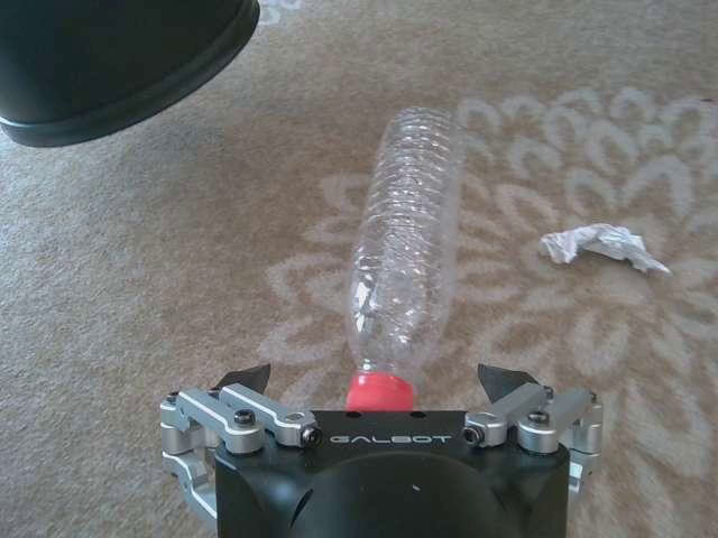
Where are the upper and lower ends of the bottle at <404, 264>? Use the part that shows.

<428, 108> and <379, 415>

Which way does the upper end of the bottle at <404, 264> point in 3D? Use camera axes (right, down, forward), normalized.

[0.18, -0.84, 0.51]

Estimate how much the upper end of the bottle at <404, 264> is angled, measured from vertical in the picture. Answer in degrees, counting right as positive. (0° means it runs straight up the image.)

9

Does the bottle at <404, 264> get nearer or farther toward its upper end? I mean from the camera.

Farther.

